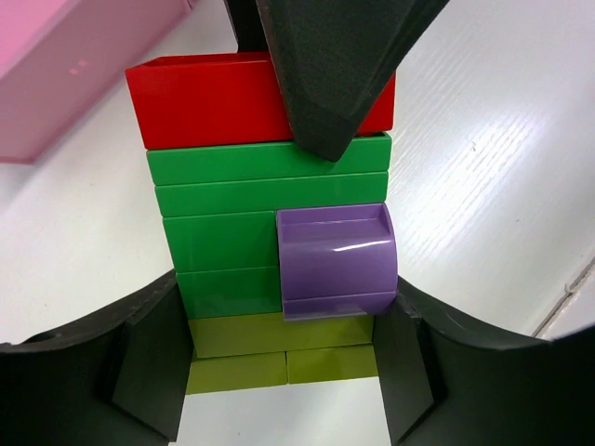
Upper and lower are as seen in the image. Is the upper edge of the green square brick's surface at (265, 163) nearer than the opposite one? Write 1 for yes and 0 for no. 1
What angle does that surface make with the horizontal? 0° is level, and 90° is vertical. 25°
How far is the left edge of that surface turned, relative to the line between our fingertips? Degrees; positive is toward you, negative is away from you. 5
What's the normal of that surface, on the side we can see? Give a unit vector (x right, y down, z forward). [0.09, 0.50, -0.86]
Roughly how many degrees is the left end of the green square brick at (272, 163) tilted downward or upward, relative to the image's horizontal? Downward by 2°
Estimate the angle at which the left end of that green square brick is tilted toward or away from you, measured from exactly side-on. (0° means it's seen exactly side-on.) Toward me by 1°
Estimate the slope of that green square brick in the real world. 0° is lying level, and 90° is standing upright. 2°
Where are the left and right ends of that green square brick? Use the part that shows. (148, 166) and (391, 160)
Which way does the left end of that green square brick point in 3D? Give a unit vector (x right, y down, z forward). [-1.00, 0.04, -0.08]
